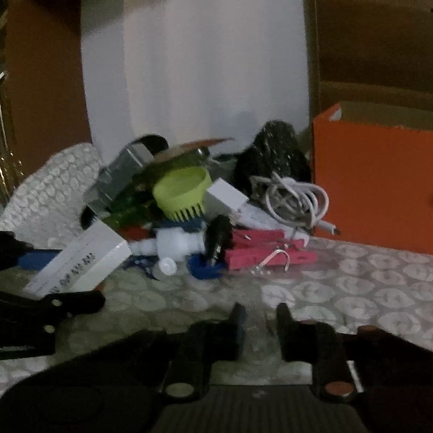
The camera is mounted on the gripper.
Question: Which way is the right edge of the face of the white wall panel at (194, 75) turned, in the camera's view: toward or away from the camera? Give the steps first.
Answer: Normal (right, down, forward): [-0.39, 0.44, -0.81]
Result: toward the camera

